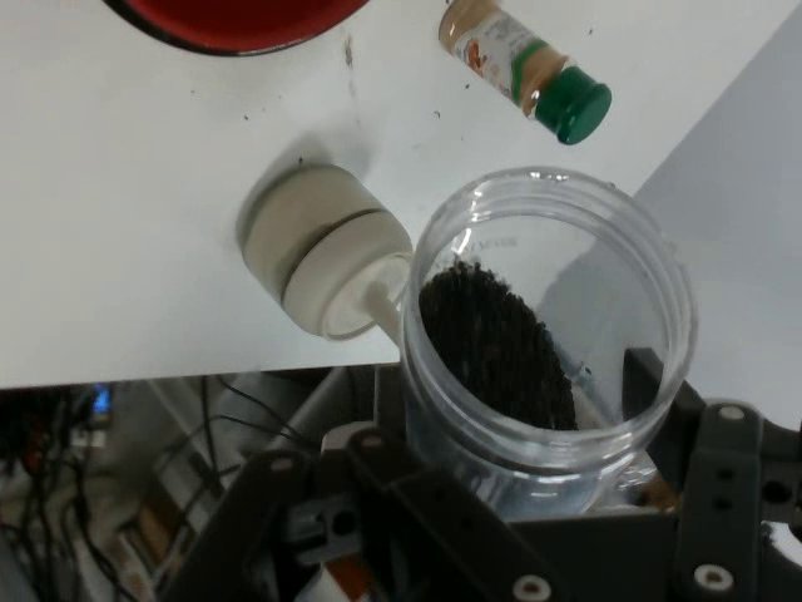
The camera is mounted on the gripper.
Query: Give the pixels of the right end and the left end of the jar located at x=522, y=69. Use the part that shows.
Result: x=598, y=124 and x=446, y=12
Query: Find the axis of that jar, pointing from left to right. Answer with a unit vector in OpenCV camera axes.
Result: x=0.64, y=0.65, z=-0.41
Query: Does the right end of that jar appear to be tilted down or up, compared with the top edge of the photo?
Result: Down
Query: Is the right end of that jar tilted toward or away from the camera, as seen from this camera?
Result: Toward
